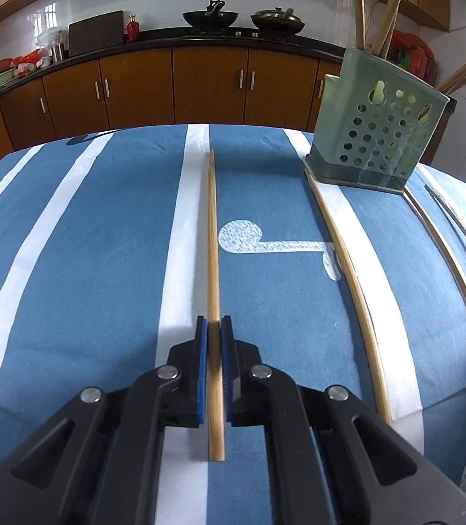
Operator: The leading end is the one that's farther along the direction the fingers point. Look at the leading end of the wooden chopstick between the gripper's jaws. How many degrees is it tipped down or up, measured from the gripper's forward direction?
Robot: 35 degrees up
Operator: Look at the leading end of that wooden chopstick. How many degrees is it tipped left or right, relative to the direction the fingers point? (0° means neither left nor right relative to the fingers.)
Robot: 1 degree left
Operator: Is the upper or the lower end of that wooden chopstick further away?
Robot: The upper end
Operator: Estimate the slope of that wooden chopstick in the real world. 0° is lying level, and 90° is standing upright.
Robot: 2 degrees
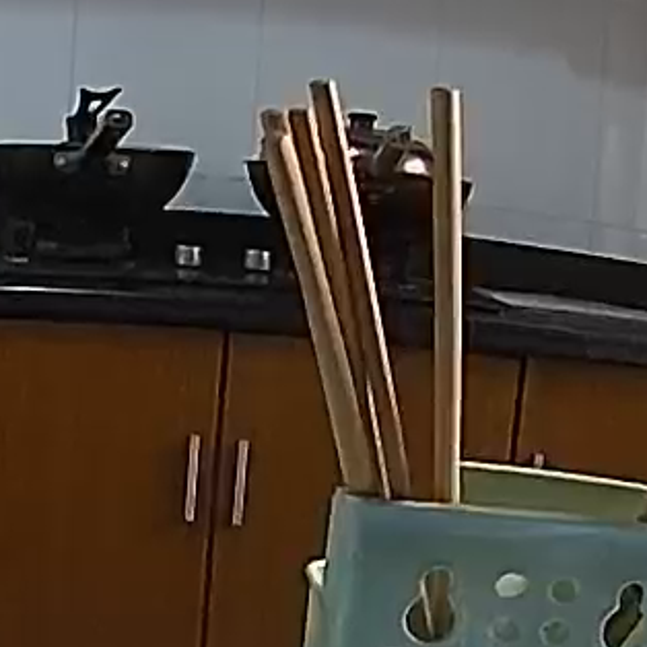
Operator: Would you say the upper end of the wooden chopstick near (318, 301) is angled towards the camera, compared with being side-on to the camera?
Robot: Yes
